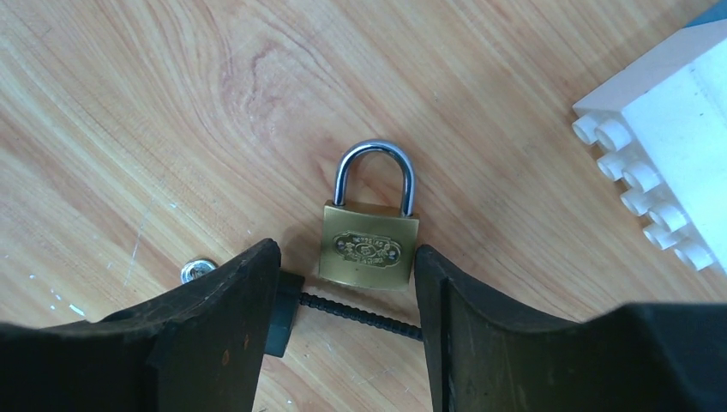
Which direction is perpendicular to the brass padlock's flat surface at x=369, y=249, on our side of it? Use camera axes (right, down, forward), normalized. (-0.12, 0.31, -0.94)
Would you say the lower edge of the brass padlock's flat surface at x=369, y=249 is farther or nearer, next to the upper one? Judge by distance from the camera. Farther.
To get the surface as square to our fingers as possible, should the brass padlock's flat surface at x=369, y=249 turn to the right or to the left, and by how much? Turn it to the right by 8 deg.
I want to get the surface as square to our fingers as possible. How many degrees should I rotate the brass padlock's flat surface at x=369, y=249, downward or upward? Turn it downward by 32 deg.
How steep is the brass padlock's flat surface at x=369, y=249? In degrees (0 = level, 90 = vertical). 1 deg.
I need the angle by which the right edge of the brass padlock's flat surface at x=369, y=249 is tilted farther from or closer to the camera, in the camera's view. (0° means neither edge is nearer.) Closer to the camera by 7 deg.
